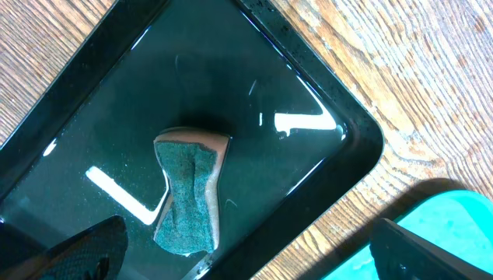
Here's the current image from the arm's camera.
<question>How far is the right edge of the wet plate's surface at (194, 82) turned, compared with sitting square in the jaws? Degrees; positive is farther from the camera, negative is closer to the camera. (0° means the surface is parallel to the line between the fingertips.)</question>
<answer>4</answer>
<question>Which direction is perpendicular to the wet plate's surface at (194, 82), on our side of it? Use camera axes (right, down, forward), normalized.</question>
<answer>(0.06, 0.27, -0.96)</answer>
